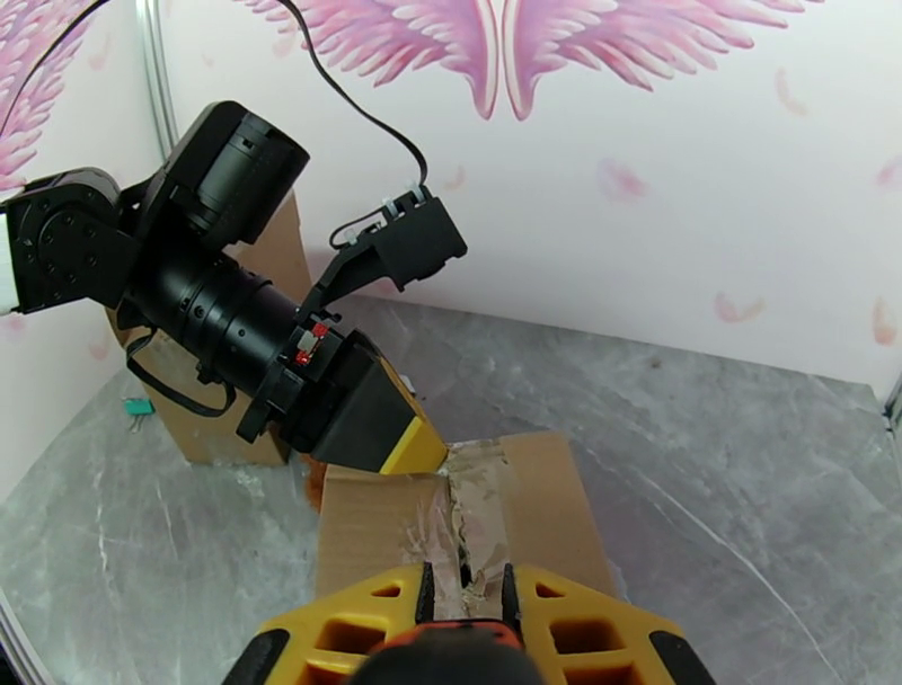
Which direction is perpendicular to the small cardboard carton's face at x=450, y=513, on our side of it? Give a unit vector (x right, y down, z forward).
x=-0.10, y=-0.80, z=-0.60
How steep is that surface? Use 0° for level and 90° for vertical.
1 deg.
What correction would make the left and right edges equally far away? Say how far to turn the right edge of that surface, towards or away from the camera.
Turn it away from the camera by 7 deg.
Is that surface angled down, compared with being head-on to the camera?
No.
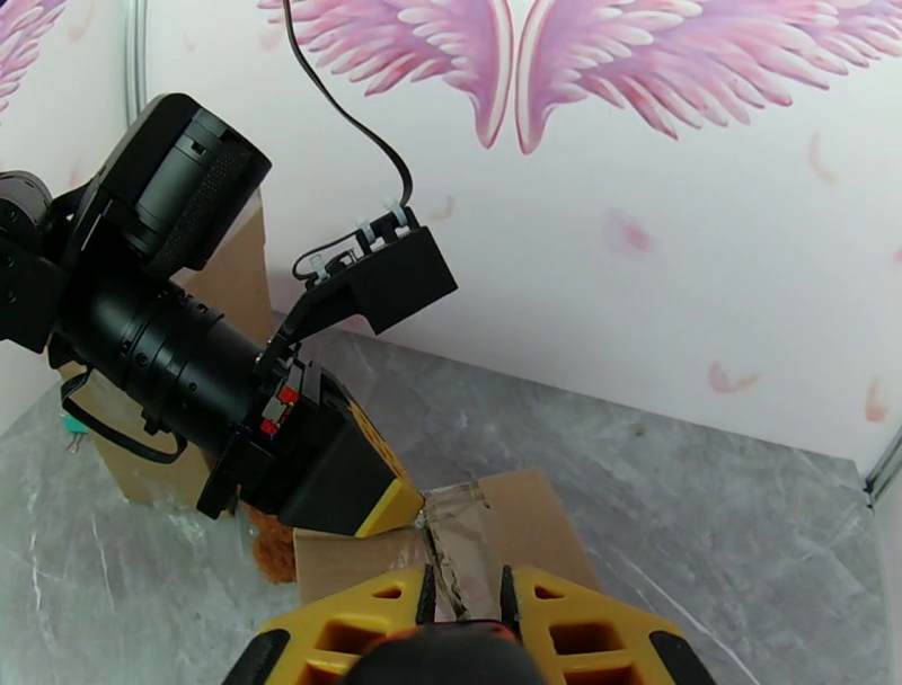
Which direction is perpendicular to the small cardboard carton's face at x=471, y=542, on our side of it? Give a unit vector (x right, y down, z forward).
x=-0.02, y=-0.85, z=-0.53
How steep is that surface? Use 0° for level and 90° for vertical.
5 deg.
